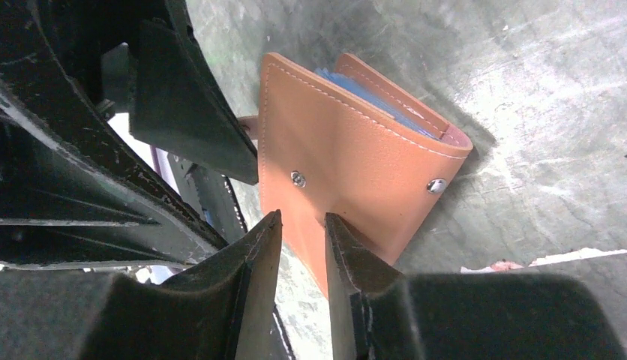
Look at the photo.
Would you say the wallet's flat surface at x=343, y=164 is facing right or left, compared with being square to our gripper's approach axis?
left
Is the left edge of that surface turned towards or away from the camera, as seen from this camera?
away
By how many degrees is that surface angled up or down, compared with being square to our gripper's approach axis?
13° up
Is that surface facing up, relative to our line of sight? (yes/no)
no
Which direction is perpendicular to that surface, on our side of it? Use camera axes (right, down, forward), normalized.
[-0.63, 0.47, -0.62]
